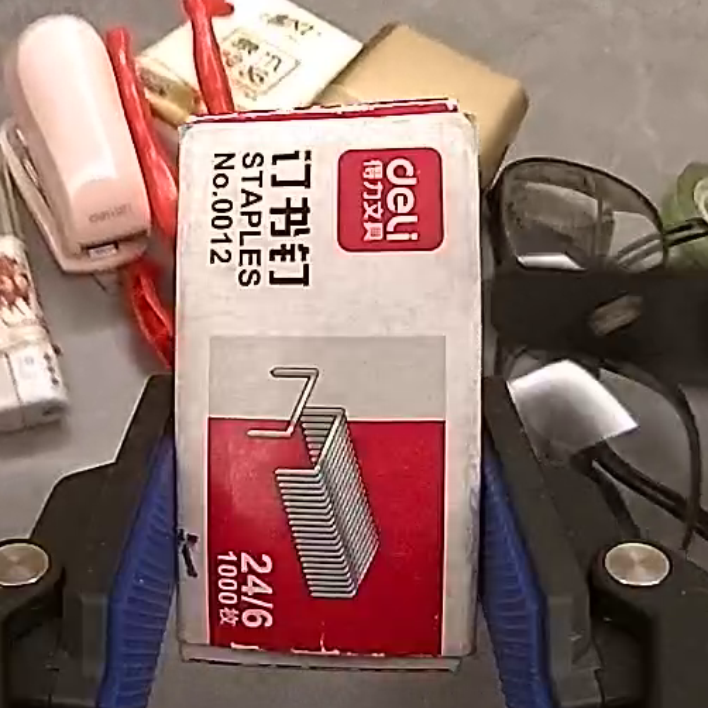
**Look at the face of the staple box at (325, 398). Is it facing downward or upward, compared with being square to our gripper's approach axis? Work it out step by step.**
Normal (right, down, forward): x=-0.11, y=0.00, z=-0.99
Fingers: x=-0.04, y=-0.46, z=0.89
Result: up

